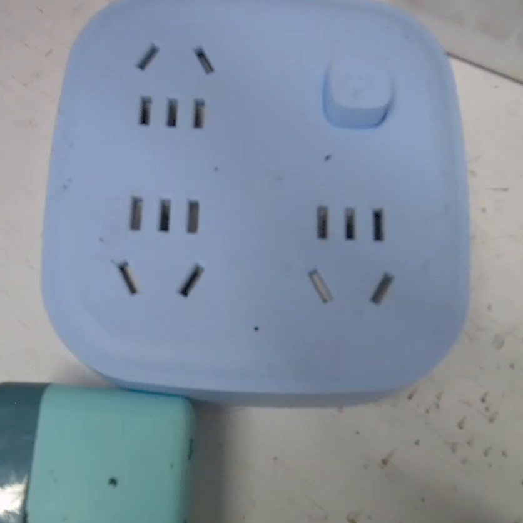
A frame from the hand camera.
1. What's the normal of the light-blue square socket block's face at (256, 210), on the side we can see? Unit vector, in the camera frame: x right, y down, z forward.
x=0.07, y=-0.41, z=-0.91
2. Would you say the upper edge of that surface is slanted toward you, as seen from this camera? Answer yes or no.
No
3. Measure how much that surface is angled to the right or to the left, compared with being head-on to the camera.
4° to the right
